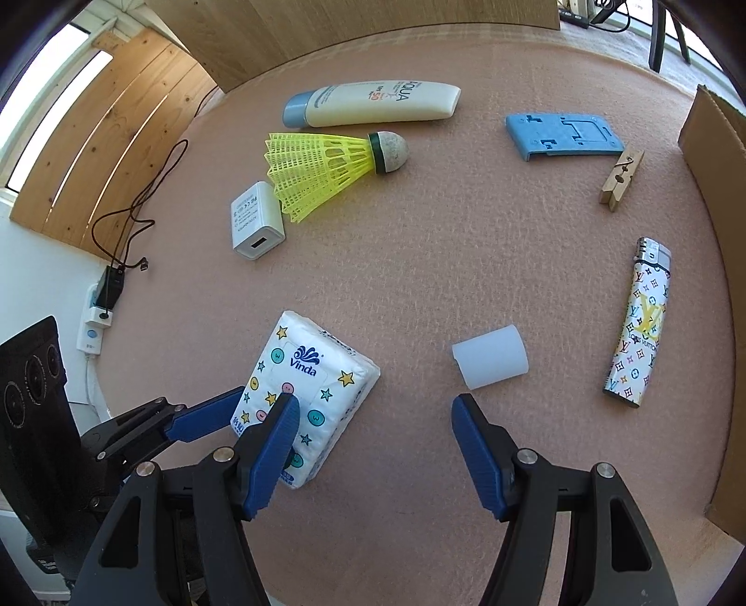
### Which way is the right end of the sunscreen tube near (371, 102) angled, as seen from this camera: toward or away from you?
Toward

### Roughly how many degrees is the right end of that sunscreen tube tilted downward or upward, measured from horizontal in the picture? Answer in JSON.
{"direction": "up", "degrees": 4}

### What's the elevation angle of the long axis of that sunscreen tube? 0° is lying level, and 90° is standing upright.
3 deg

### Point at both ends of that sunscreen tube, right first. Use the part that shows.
(461, 102) and (282, 115)

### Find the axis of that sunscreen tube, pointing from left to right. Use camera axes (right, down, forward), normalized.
x=0.89, y=0.24, z=-0.39

